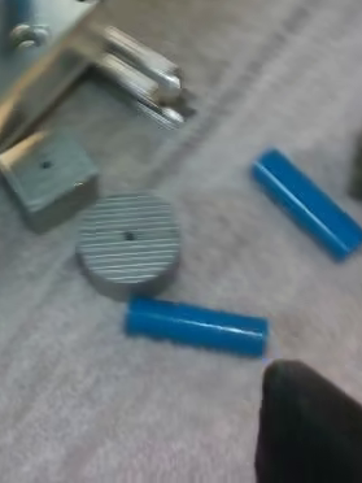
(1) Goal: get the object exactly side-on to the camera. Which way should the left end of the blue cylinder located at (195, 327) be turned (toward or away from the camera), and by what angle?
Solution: Turn it toward the camera by 1°
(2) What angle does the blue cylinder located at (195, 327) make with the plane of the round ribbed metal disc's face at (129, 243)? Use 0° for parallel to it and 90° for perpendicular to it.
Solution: 2°
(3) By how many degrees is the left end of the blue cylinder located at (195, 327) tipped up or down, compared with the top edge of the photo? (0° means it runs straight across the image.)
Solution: Up by 12°
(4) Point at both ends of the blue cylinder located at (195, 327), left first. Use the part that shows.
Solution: (126, 312) and (267, 342)
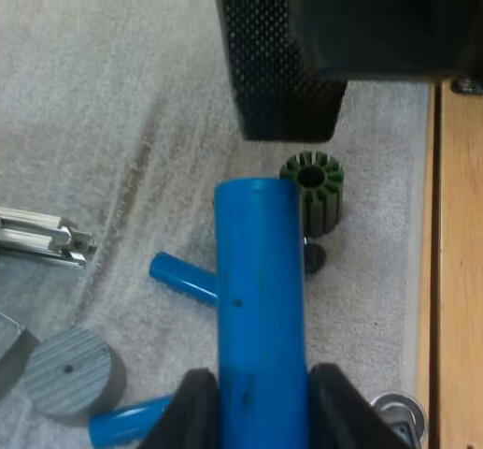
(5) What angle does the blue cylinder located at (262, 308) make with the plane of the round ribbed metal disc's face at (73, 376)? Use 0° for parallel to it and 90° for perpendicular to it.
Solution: 24°
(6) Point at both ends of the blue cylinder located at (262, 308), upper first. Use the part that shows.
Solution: (256, 178) and (268, 448)
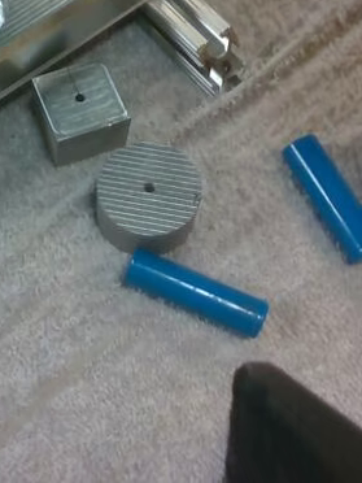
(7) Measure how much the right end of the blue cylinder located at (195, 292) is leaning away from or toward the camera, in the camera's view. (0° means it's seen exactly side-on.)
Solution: Away by 3°
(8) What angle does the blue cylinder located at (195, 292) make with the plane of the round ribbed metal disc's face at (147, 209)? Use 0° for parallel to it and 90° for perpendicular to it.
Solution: 2°
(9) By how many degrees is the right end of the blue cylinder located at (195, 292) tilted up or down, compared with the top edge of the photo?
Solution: Down by 23°
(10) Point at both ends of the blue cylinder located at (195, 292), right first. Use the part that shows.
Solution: (264, 322) and (129, 264)
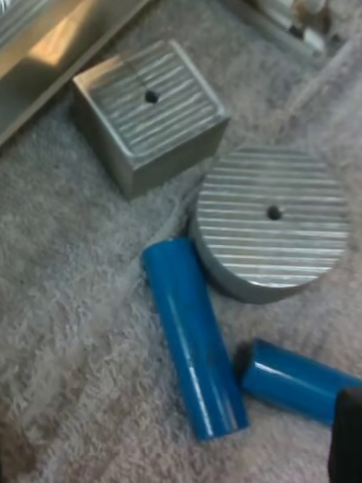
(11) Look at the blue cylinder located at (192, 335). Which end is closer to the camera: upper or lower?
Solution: Lower
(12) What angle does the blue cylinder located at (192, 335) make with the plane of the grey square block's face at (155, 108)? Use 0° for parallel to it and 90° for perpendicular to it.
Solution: 1°
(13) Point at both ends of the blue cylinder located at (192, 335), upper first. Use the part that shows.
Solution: (163, 242) and (224, 435)
